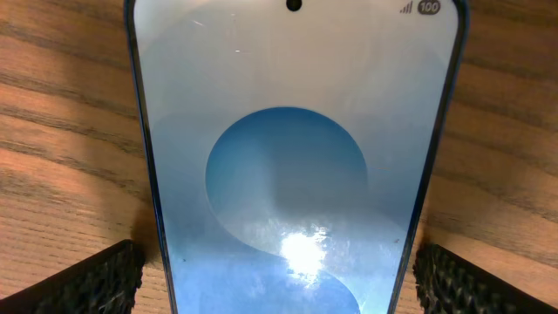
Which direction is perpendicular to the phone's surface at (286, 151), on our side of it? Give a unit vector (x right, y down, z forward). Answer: [-0.04, 0.37, -0.93]
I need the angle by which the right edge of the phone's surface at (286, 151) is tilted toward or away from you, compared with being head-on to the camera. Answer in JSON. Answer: {"direction": "toward", "degrees": 1}
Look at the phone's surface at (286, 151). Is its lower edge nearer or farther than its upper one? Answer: Farther.
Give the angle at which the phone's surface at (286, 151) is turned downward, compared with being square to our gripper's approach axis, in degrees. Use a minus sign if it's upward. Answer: -4
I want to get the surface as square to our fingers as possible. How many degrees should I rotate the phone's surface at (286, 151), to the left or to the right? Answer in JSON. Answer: {"turn": "right", "degrees": 2}
